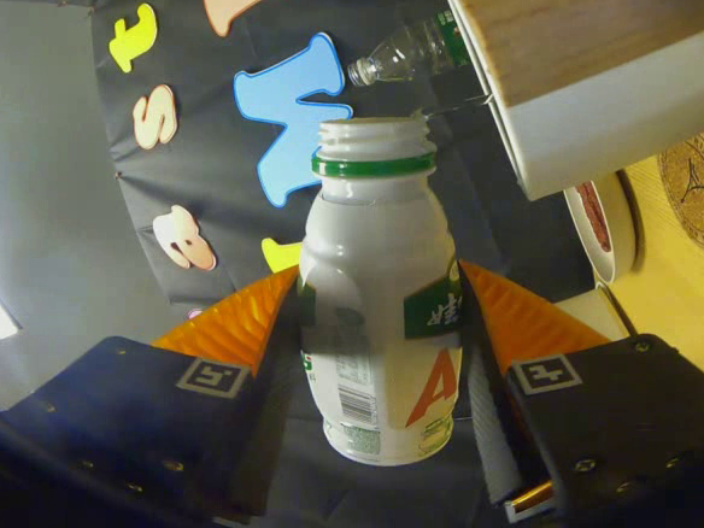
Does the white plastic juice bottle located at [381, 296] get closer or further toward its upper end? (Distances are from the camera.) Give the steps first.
Ends: upper [372, 118]; lower [394, 464]
Axis, lower to upper (right, down, forward): [-0.05, -0.95, -0.30]
Result: closer
